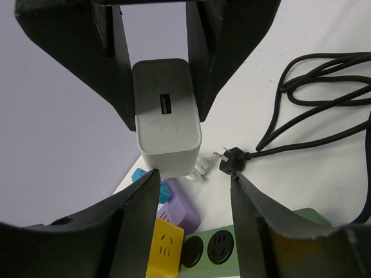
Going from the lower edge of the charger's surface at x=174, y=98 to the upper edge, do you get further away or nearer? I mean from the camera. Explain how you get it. Normal (right, down, forward): [0.02, -0.40, -0.91]
Result: further away
